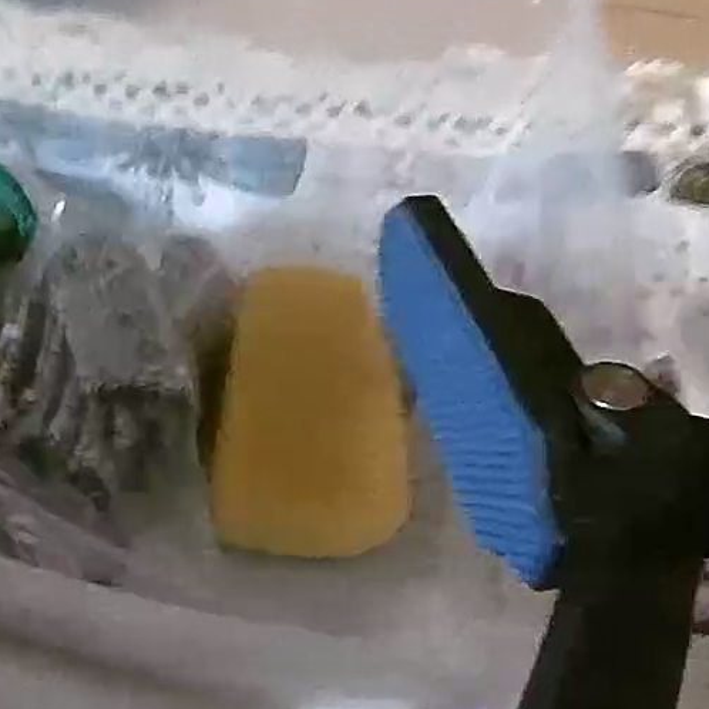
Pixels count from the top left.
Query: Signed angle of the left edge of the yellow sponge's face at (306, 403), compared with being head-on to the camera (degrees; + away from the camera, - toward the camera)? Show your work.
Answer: Normal (right, down, forward): (0.09, -0.43, -0.90)
Result: -3
